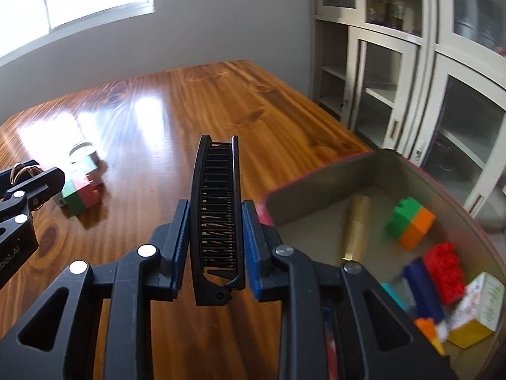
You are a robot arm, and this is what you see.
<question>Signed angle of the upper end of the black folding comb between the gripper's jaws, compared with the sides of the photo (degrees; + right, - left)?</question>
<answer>-2</answer>
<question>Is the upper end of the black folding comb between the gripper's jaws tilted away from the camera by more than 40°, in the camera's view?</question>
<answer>no</answer>
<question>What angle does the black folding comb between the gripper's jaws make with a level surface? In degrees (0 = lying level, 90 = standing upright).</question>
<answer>15°</answer>
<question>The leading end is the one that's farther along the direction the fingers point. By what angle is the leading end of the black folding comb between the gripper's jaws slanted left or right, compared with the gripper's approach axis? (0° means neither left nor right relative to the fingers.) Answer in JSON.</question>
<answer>{"direction": "left", "degrees": 2}</answer>
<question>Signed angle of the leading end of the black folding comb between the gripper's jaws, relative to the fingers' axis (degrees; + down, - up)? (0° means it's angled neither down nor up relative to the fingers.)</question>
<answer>-35</answer>
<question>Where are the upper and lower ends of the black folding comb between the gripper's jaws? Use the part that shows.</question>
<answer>[214, 135] and [219, 305]</answer>
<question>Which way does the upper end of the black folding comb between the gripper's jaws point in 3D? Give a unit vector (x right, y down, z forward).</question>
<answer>x=-0.12, y=-0.86, z=0.49</answer>
